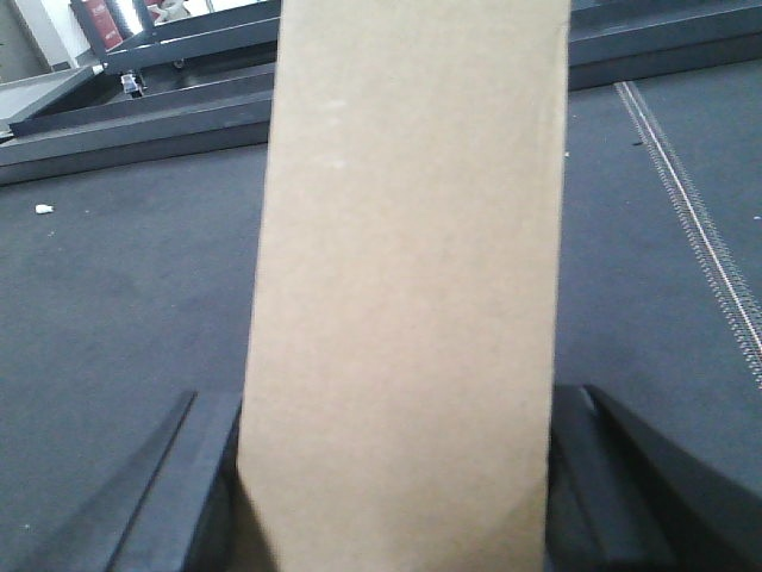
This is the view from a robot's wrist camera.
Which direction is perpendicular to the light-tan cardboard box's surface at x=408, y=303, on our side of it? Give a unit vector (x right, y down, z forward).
[-0.07, -0.06, -1.00]
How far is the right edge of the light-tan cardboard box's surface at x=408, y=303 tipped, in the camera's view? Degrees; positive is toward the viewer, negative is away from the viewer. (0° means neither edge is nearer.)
1
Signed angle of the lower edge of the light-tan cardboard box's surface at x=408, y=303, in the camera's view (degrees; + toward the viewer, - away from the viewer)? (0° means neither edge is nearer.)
1
